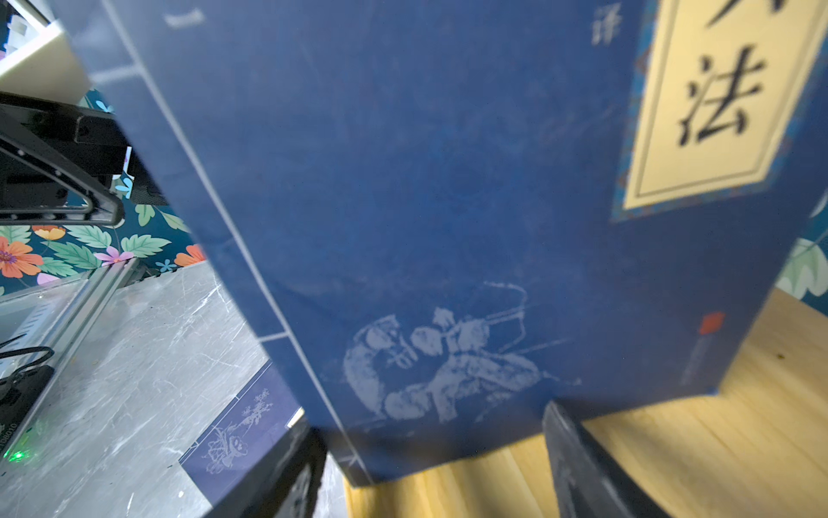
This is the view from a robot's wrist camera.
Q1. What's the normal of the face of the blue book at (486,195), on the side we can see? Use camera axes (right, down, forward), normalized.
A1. (0.06, 0.49, -0.87)

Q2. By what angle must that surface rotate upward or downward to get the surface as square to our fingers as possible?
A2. Turn it 1° upward.

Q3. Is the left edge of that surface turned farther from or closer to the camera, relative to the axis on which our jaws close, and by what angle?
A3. 6° closer to the camera.

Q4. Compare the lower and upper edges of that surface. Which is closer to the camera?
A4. The upper edge.

